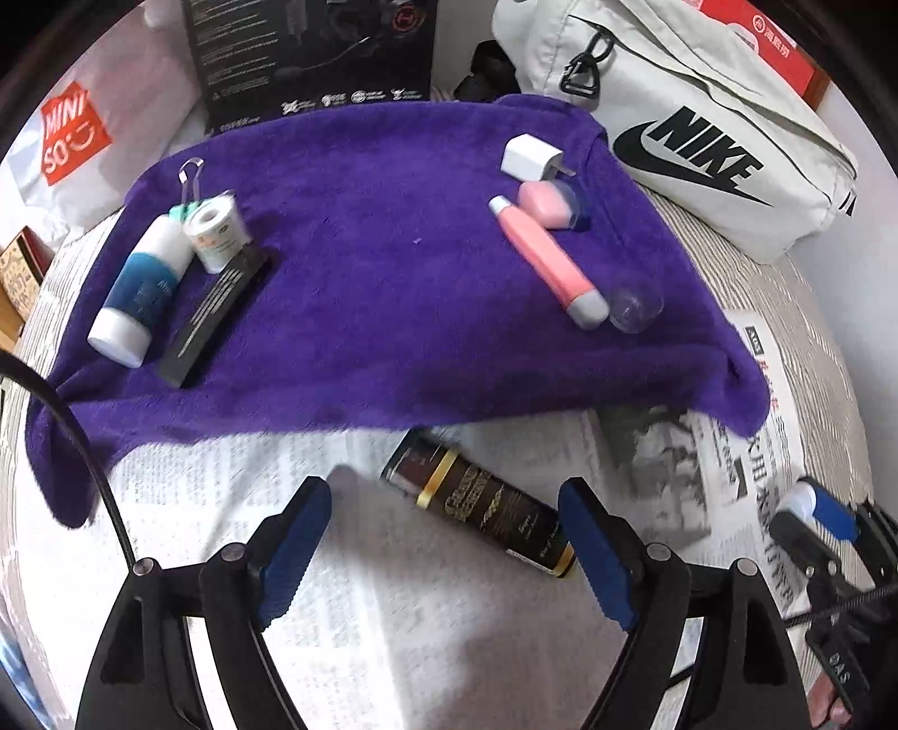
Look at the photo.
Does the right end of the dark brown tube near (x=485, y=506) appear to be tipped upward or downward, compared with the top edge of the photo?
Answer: Down
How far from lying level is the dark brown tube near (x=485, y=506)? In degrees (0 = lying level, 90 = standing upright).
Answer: 3°
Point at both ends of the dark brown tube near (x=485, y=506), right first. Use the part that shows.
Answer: (x=577, y=558) and (x=396, y=449)
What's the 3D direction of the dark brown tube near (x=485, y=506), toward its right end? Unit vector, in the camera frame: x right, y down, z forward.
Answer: (0.84, 0.53, -0.11)
